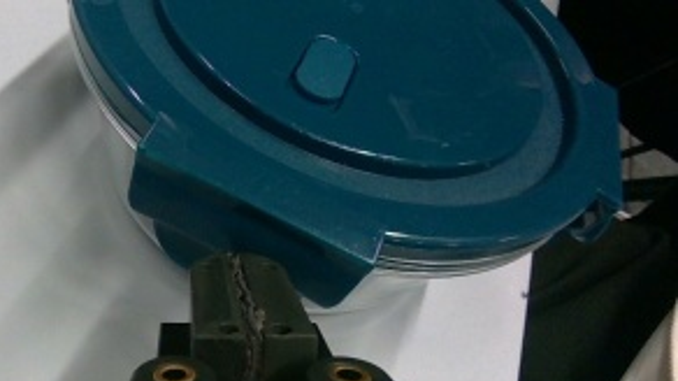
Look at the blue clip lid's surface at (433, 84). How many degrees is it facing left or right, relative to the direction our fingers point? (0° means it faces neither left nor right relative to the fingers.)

11 deg right

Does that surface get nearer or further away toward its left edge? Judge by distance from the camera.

nearer

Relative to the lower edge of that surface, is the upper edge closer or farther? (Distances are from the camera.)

farther

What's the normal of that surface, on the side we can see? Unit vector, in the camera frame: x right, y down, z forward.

[0.38, -0.55, -0.75]

